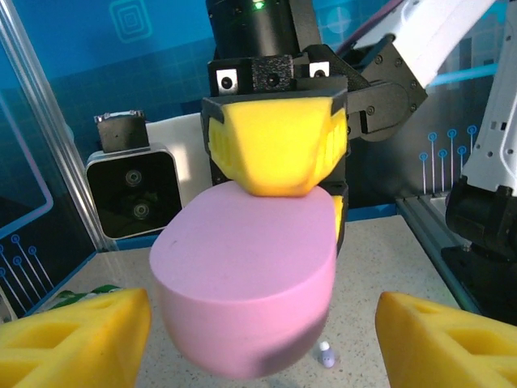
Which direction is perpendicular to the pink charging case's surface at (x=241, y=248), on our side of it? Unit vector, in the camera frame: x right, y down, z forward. (-0.06, -0.89, -0.45)
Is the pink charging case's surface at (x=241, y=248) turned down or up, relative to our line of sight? up
